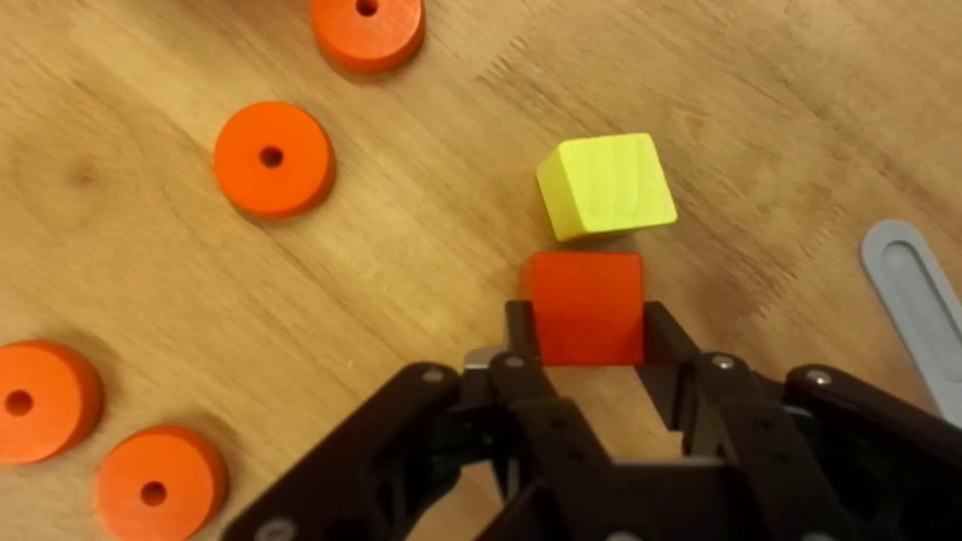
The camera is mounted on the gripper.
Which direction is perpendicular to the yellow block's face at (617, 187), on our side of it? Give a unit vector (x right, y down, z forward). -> x=0.08, y=-0.03, z=-1.00
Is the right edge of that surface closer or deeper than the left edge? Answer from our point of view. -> deeper
